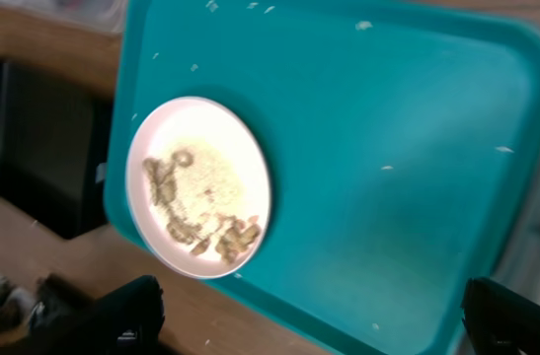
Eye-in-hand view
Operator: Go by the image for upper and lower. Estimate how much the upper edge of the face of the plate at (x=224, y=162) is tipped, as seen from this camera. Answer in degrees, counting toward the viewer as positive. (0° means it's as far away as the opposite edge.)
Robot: 4
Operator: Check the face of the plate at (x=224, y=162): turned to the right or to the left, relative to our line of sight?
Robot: To the left
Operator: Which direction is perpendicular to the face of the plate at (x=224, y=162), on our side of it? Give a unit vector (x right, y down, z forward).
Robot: (-0.47, 0.09, -0.88)
